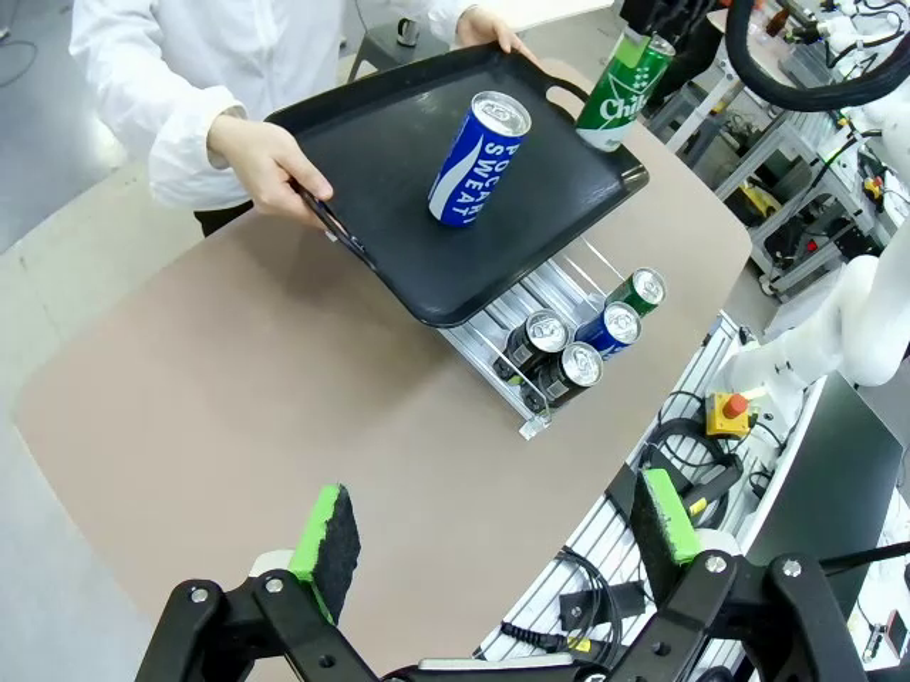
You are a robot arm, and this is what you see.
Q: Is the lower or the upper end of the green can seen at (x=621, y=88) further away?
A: the lower end
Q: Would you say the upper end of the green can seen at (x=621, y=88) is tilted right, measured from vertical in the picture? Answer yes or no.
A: yes
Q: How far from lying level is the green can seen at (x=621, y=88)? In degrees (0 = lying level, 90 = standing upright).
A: 84°
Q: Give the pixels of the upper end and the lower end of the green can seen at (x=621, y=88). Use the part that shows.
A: (x=651, y=32) and (x=591, y=145)
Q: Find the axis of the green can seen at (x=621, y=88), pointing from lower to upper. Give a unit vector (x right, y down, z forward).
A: [0.18, -0.41, -0.89]
